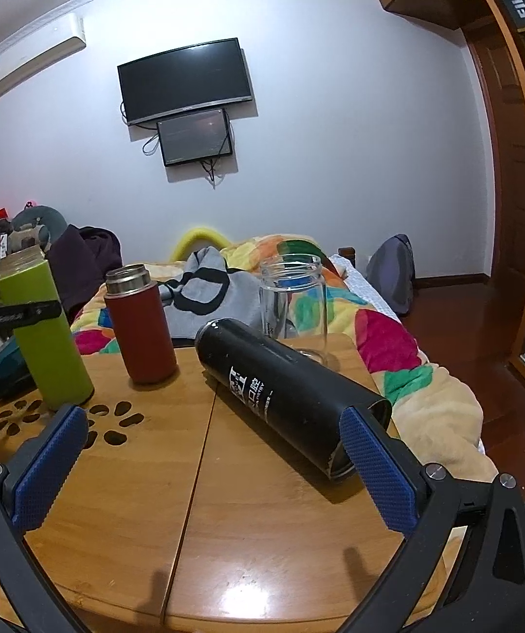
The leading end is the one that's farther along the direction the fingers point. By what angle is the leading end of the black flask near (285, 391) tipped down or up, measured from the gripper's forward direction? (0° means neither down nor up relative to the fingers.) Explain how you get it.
Ends: left (204, 323); right (365, 458)
Axis, right to left (right, down, forward): (-0.56, -0.32, 0.76)
Fingers: (-0.17, -0.23, 0.96)
Result: up by 7°
